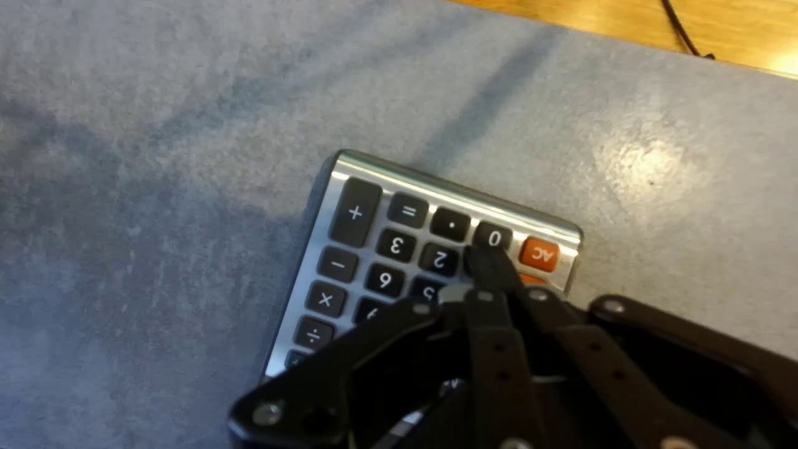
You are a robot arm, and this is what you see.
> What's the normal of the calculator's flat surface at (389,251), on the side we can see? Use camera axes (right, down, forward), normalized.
[0.00, 0.00, -1.00]
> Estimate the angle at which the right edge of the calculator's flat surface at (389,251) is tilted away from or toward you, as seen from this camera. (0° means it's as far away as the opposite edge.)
1° toward
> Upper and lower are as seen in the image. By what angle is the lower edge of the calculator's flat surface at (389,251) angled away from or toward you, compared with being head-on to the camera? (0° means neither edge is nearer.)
4° away
